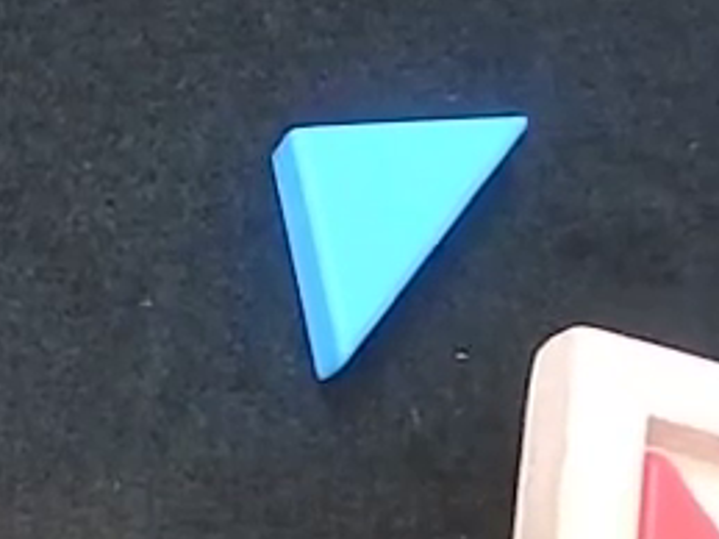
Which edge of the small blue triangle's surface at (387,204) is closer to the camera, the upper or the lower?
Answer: the lower edge
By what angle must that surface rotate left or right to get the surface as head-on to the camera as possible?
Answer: turn it left by 21 deg
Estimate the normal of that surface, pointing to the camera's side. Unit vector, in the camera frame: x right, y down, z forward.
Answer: x=0.32, y=-0.39, z=-0.86
